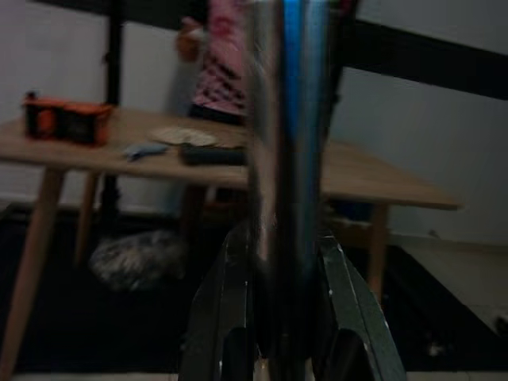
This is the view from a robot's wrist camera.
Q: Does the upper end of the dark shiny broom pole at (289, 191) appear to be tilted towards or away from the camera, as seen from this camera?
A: Towards
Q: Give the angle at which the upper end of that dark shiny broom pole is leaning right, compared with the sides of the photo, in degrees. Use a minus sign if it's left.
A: 4
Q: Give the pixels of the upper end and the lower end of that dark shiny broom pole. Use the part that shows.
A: (303, 0) and (274, 379)
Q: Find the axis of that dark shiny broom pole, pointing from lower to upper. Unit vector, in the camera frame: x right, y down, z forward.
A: x=0.06, y=-0.99, z=-0.14
